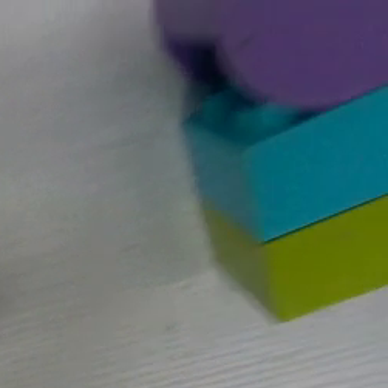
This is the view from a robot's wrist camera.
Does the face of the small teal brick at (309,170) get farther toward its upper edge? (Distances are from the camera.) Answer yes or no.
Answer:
no
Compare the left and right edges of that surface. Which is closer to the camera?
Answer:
the left edge
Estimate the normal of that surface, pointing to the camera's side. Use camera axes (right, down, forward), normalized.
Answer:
[0.35, 0.27, -0.90]
